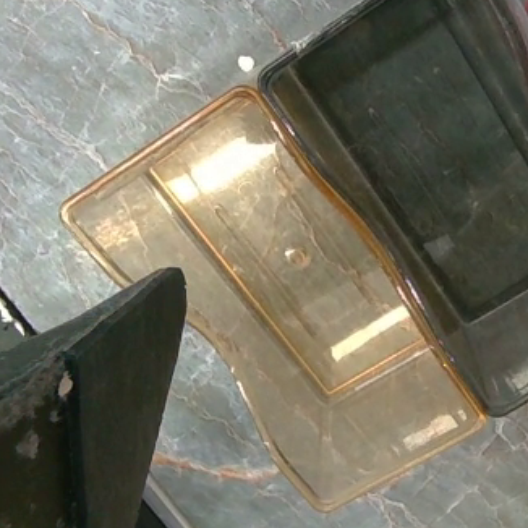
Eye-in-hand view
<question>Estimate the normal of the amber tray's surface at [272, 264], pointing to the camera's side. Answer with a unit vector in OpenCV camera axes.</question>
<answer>[-0.10, 0.40, -0.91]</answer>
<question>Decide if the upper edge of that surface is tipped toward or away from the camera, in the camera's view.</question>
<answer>toward the camera</answer>
